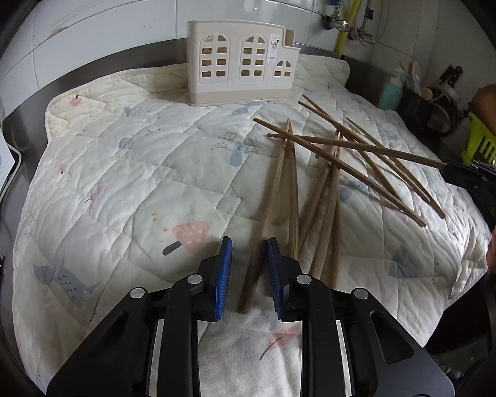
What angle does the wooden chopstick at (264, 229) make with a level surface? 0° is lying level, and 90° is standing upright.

1 deg

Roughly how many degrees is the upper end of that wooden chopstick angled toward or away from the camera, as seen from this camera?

away from the camera by 40 deg

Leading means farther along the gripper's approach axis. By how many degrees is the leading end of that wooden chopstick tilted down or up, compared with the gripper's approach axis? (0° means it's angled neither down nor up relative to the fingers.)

up by 33 deg

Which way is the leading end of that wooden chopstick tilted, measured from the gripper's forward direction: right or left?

right

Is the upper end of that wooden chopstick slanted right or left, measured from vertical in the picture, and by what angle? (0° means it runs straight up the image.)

right by 14 deg

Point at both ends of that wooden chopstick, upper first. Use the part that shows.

(284, 143) and (240, 313)

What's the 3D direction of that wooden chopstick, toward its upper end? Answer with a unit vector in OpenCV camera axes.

(0.26, -0.74, 0.63)

